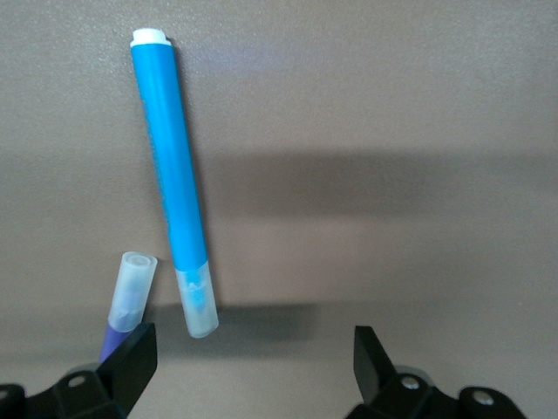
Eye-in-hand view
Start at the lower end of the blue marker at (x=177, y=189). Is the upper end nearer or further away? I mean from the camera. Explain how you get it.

Ends: upper (x=148, y=29); lower (x=205, y=336)
Axis, lower to upper (right, down, forward): x=-0.10, y=-0.96, z=-0.27
Result: Nearer

